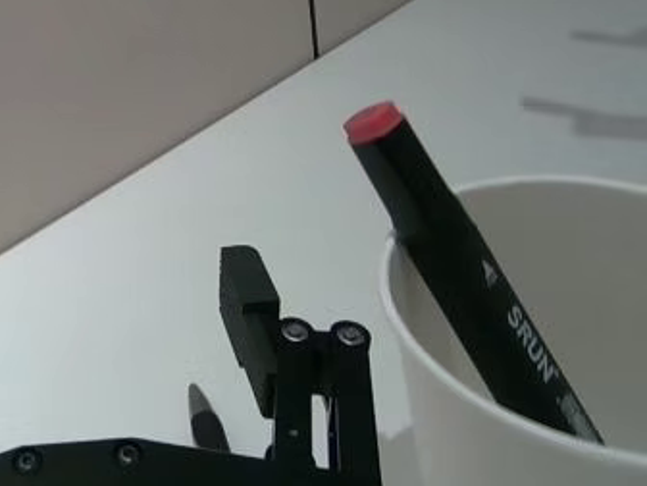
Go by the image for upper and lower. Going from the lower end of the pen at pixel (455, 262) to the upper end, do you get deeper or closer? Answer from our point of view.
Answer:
closer
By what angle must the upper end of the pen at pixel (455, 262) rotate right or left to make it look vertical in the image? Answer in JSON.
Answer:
{"turn": "right", "degrees": 30}
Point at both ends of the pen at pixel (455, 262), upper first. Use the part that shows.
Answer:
(366, 109) and (567, 451)
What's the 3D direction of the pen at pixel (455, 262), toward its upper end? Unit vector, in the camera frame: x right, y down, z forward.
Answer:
[-0.44, -0.83, -0.35]
